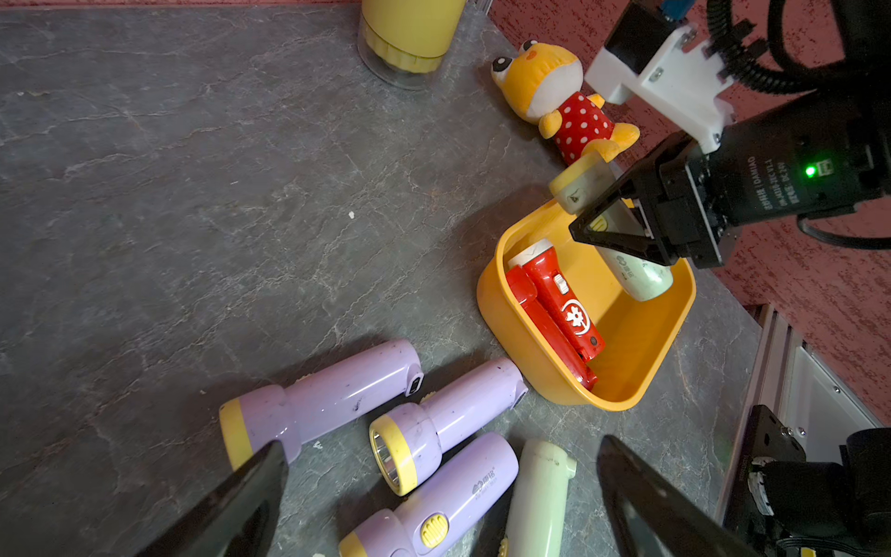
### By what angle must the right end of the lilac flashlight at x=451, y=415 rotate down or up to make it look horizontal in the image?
turn it 34 degrees down

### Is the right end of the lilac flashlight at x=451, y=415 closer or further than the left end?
further

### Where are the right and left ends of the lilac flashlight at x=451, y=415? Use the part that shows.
x=519, y=370 and x=378, y=464

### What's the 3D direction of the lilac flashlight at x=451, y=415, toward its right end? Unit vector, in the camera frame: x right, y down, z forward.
[0.76, -0.22, 0.61]

